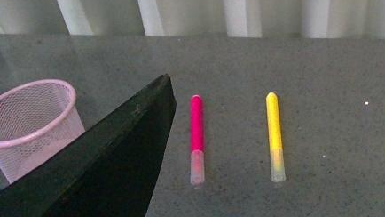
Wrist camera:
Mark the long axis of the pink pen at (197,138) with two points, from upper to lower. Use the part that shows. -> (196,95) and (197,184)
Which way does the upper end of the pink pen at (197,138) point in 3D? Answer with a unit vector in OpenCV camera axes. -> [-0.02, -0.73, 0.69]
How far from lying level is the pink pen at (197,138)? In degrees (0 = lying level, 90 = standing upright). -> 4°
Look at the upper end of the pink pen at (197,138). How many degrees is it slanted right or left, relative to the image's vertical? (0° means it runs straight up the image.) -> left by 1°
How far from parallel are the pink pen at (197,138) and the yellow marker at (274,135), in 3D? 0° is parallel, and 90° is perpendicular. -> 6°
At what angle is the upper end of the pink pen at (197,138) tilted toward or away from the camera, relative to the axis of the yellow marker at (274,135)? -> away by 1°
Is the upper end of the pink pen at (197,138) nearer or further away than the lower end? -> further away
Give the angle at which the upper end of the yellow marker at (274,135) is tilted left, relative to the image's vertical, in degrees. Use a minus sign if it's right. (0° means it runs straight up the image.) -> 5
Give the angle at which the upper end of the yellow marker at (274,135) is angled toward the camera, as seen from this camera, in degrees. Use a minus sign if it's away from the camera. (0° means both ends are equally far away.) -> -38
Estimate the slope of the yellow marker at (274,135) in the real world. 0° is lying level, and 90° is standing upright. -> 4°
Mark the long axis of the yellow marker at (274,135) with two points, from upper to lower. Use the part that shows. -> (271,92) and (279,181)
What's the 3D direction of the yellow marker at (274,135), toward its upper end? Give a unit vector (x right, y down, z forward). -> [0.09, -0.74, 0.67]
